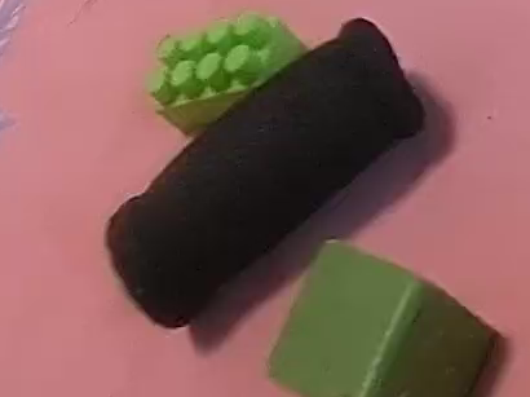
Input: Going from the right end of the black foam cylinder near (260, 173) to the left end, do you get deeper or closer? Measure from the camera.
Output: Deeper
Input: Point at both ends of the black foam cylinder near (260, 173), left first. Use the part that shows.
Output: (134, 300) and (398, 57)
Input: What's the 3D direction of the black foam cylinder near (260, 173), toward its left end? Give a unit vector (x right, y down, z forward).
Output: [-0.75, 0.62, 0.22]
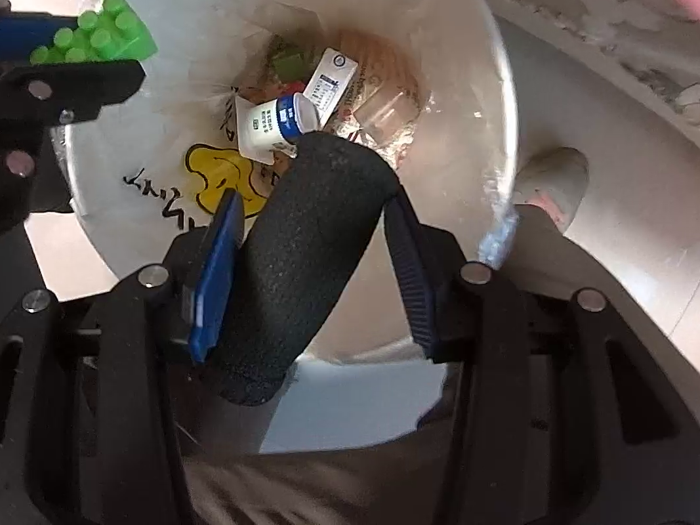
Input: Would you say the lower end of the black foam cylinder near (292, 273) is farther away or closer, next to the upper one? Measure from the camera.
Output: Farther away
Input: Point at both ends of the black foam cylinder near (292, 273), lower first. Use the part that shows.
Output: (227, 400) and (354, 142)
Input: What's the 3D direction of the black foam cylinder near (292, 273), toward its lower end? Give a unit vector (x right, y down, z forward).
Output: [-0.41, 0.91, 0.08]
